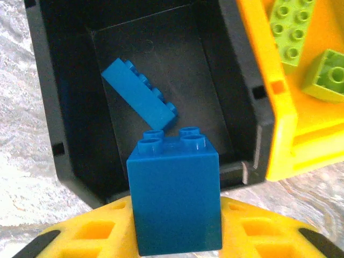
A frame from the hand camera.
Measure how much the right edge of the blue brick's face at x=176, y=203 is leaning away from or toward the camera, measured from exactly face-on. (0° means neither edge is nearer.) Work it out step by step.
Normal (right, down, forward): x=-0.03, y=0.12, z=-0.99
Result: 1 degree toward
